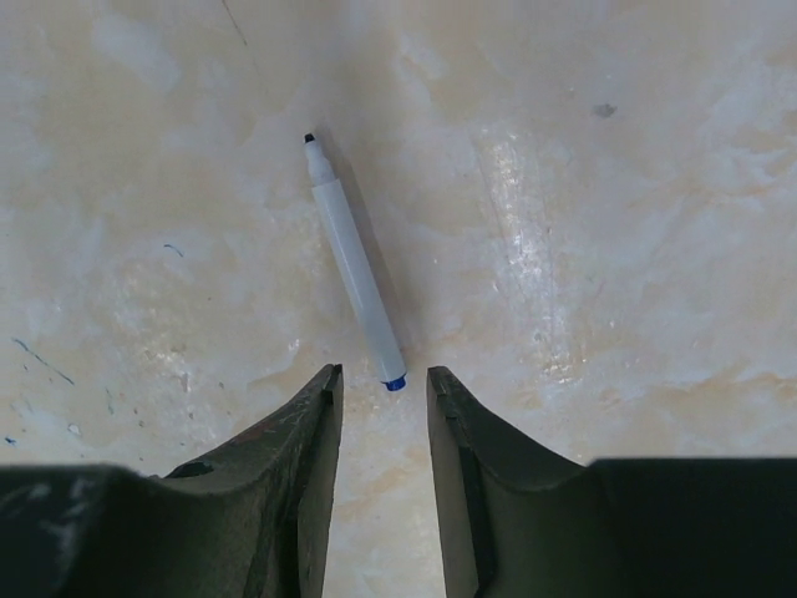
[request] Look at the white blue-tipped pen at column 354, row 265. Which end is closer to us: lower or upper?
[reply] Upper.
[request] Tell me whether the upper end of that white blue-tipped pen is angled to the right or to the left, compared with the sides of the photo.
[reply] Left.
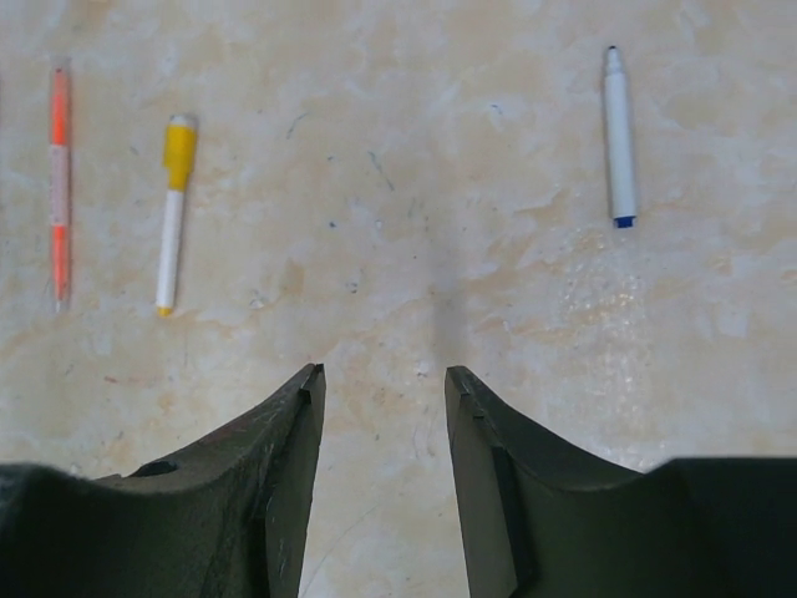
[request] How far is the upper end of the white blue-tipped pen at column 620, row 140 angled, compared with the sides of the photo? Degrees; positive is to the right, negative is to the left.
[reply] -4
